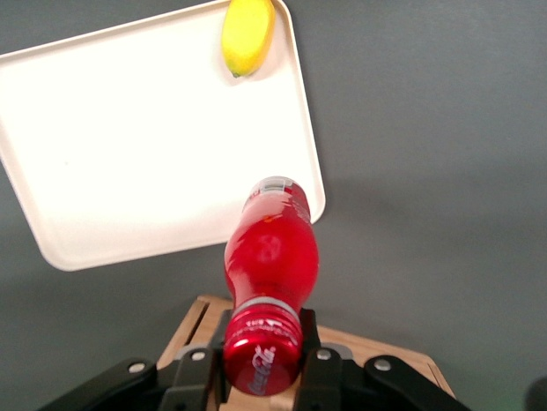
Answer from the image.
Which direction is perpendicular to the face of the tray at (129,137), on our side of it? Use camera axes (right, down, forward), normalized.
(-0.06, 0.22, -0.97)
